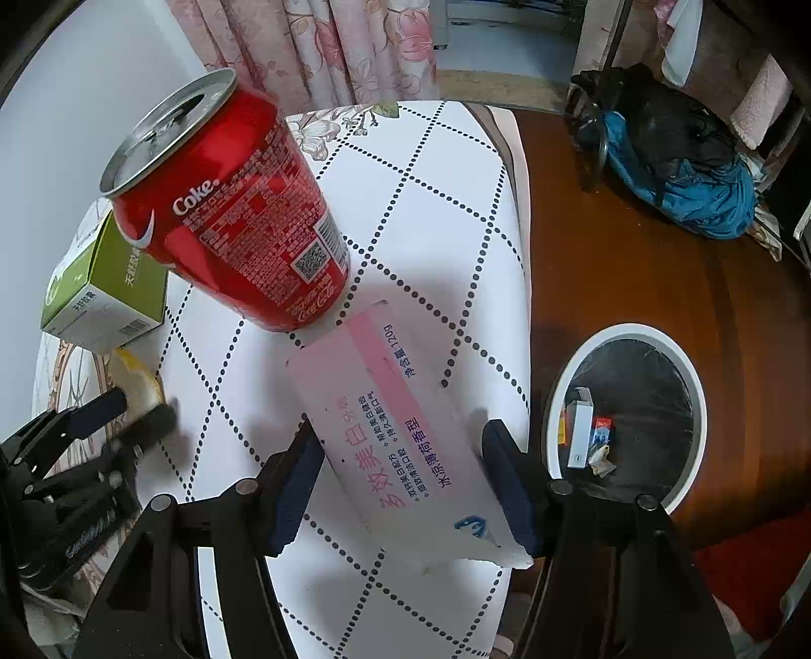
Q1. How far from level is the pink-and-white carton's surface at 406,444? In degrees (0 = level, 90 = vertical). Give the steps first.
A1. Normal (right, down, forward): x=-0.12, y=-0.23, z=-0.97
Up: x=-0.11, y=-0.29, z=-0.95
Result: 4 degrees

